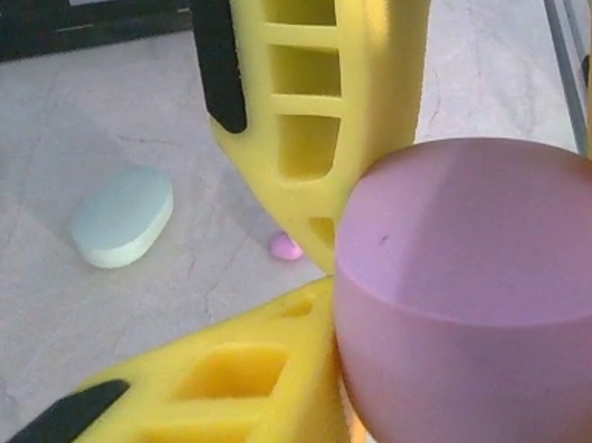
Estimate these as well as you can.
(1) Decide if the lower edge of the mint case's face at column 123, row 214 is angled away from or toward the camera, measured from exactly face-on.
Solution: Toward.
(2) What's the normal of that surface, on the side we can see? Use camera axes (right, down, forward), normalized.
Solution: x=0.04, y=-0.55, z=-0.84
